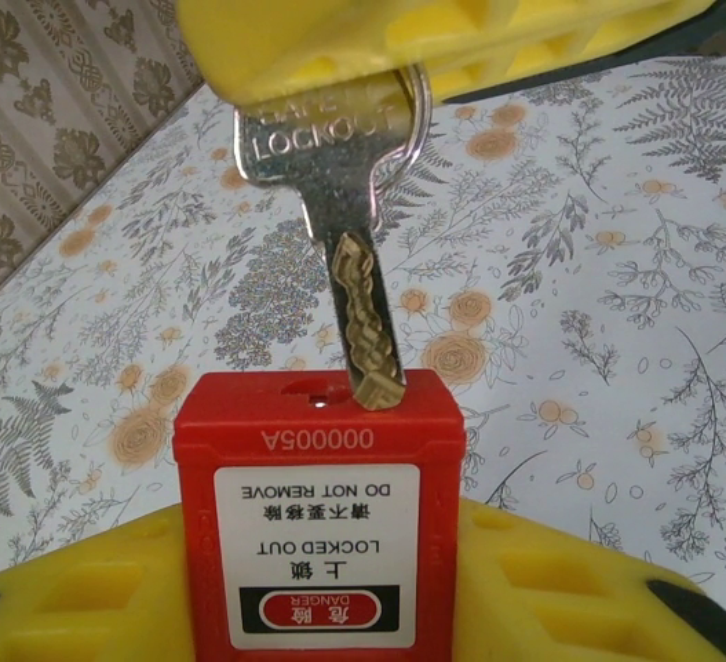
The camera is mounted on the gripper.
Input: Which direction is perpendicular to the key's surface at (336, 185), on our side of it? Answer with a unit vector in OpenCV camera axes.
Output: (-0.01, 0.19, -0.98)
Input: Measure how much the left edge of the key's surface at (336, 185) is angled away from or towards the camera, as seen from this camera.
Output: away from the camera by 3 degrees
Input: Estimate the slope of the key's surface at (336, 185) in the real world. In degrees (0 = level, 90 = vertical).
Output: 49 degrees
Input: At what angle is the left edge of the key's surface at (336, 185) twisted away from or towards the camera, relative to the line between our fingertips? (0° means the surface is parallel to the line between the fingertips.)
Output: away from the camera by 5 degrees
